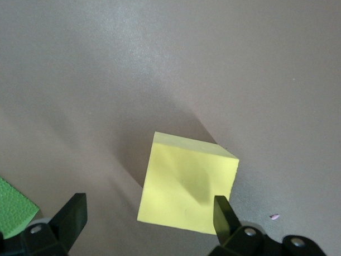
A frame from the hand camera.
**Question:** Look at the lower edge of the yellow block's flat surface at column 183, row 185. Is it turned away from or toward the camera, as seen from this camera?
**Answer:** away

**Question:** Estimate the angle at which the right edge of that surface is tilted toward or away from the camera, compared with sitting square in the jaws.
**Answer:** away by 1 degree

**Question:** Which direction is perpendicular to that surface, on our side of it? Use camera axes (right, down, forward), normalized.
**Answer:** x=0.04, y=0.10, z=-0.99

